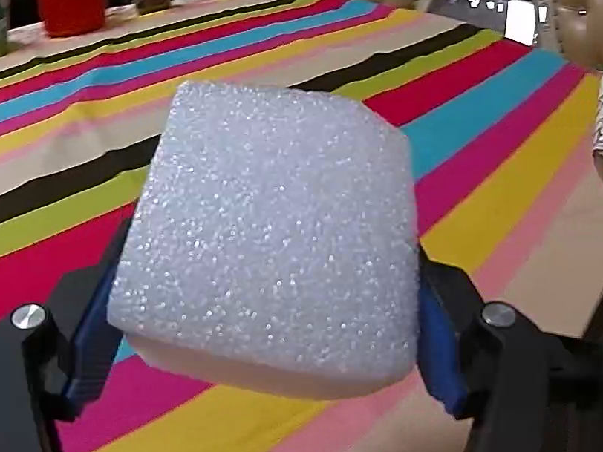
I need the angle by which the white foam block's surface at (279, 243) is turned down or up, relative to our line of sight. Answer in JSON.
{"direction": "up", "degrees": 21}
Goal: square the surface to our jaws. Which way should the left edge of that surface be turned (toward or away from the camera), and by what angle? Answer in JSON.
{"turn": "away", "degrees": 7}
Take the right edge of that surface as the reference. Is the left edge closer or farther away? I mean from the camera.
Closer
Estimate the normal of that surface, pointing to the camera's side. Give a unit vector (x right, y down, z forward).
x=0.21, y=-0.39, z=-0.90
